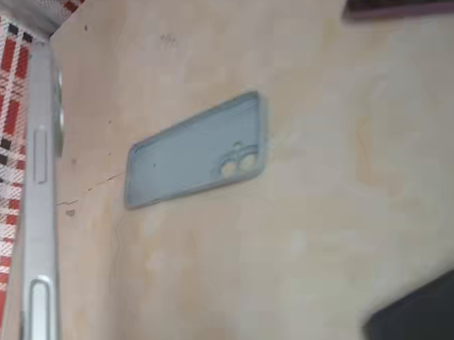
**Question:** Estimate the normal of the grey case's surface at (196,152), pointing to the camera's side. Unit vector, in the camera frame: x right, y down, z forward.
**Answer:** (-0.50, -0.33, -0.80)

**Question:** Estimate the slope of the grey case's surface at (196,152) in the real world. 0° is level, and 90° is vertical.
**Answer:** 1 deg.

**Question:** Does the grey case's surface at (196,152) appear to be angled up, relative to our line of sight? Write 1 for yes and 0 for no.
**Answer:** 1

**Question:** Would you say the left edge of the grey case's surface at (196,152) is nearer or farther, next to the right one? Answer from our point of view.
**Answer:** Farther.

